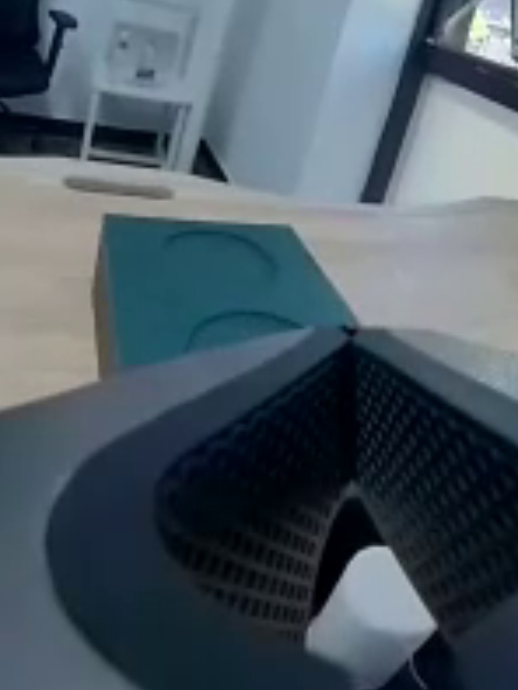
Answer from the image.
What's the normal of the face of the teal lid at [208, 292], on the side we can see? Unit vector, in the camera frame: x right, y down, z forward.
x=0.20, y=-0.76, z=-0.62
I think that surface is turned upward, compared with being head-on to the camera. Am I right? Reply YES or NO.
YES
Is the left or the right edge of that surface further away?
Right.
